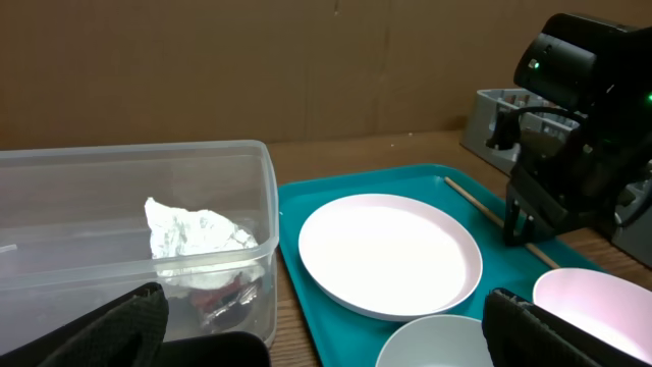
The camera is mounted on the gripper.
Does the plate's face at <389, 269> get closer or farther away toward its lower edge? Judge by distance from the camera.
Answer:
closer
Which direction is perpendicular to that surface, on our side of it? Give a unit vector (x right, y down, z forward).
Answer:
x=0.03, y=-0.86, z=-0.52
